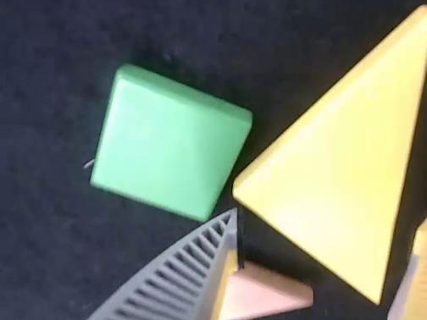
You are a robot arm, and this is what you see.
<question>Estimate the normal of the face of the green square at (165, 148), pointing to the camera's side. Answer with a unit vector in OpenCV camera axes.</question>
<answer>(-0.09, 0.52, -0.85)</answer>
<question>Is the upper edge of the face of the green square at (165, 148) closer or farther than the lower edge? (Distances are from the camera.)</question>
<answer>Closer.</answer>
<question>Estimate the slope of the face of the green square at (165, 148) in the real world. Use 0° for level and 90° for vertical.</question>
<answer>0 degrees.</answer>
